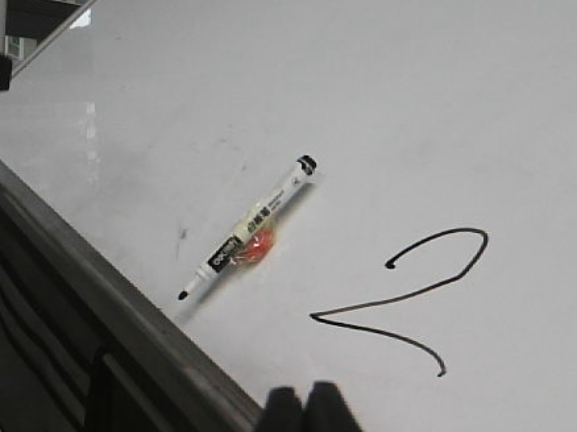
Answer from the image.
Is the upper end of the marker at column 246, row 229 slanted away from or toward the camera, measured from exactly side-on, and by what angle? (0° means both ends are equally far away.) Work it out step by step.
Ends: upper column 312, row 160; lower column 179, row 299
Axis, lower to upper (right, down, forward): (0.67, -0.71, 0.19)
Result: 7 degrees away
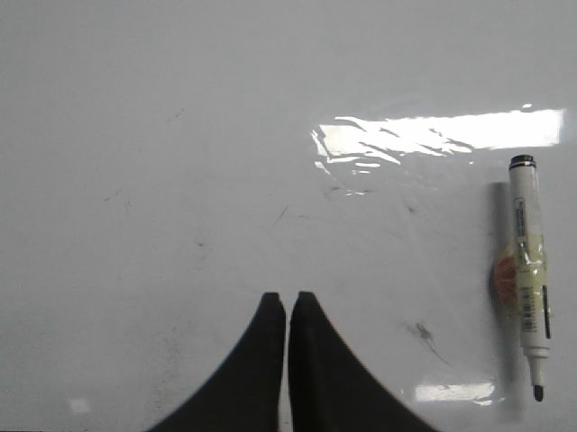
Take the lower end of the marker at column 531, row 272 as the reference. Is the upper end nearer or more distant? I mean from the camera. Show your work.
Ends: upper column 522, row 155; lower column 540, row 401
Axis, lower to upper (right, down, forward): (0.12, -0.94, 0.32)
Result: more distant
